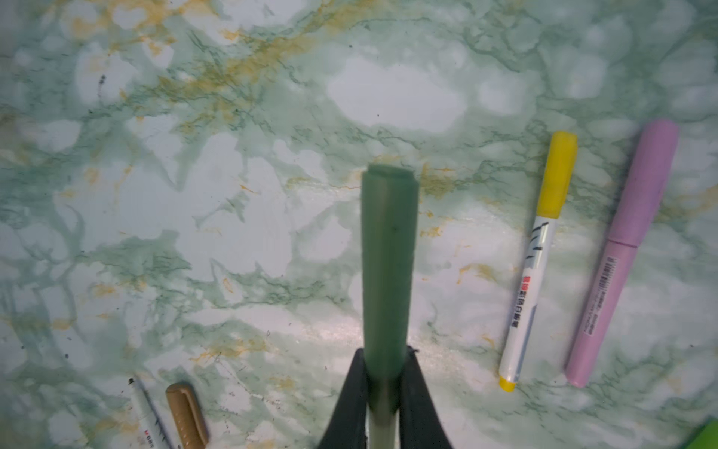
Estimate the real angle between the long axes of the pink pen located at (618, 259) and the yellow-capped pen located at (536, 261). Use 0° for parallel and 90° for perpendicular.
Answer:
3 degrees
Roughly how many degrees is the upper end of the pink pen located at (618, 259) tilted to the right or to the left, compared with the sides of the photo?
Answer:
To the right by 20 degrees
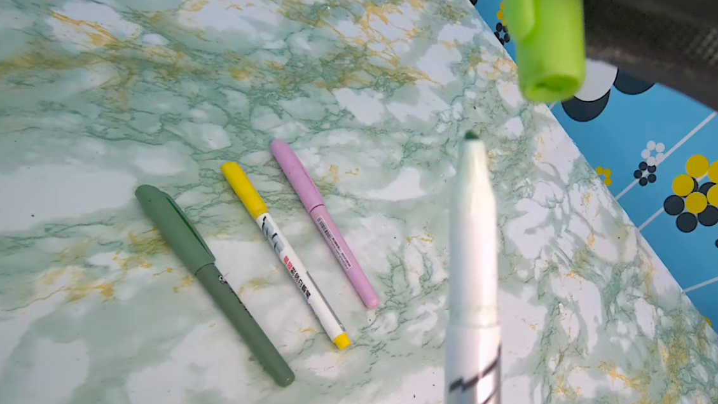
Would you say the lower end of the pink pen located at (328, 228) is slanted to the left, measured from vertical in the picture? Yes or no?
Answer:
No
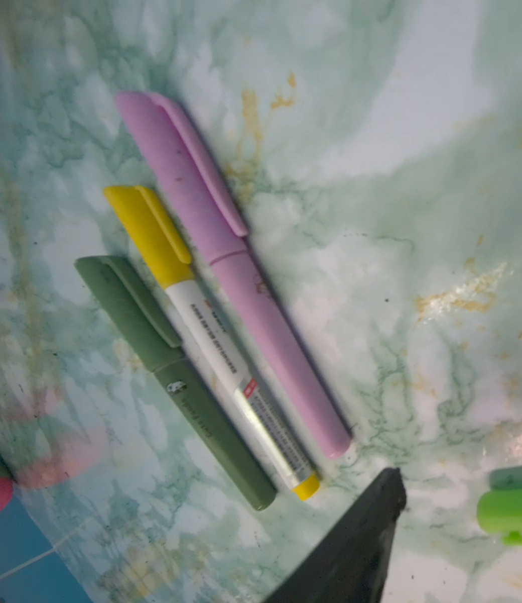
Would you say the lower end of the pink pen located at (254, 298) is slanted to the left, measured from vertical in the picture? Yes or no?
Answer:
No
